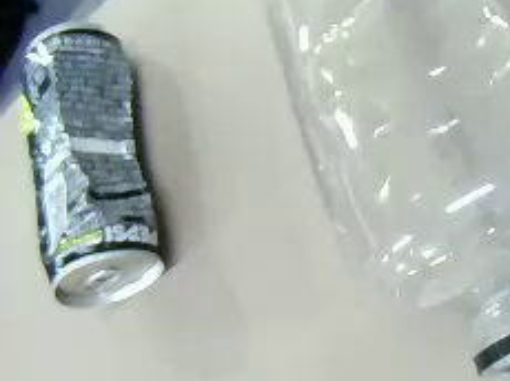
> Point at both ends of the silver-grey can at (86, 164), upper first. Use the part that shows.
(78, 23) and (106, 304)
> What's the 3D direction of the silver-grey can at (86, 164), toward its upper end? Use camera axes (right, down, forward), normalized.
[-0.20, -0.89, 0.40]
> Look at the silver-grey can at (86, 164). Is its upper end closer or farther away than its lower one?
farther away
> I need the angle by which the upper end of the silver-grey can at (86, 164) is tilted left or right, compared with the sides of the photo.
left by 6 degrees
